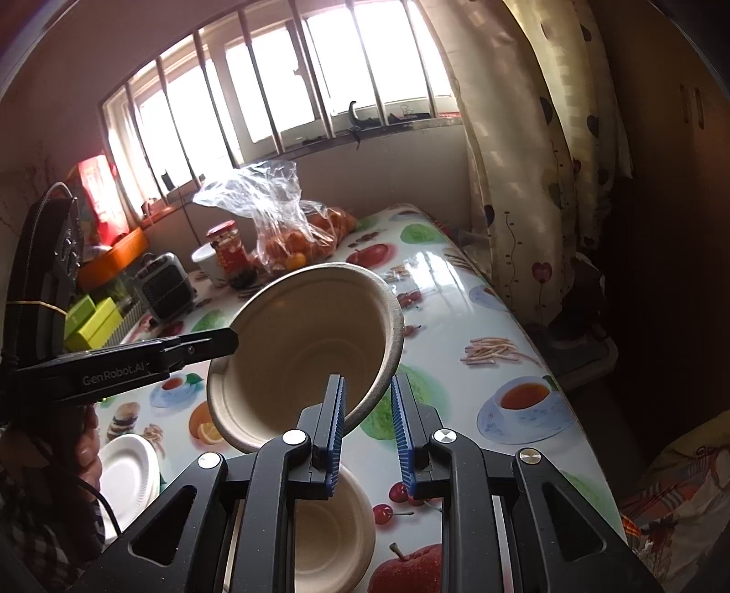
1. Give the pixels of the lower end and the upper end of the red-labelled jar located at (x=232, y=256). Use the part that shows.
(x=245, y=287) and (x=219, y=224)
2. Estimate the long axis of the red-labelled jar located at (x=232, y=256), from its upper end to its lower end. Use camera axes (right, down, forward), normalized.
[0.19, 0.83, 0.53]
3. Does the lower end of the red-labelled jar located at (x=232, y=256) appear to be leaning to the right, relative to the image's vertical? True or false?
True.
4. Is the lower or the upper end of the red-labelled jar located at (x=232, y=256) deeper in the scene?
Lower.
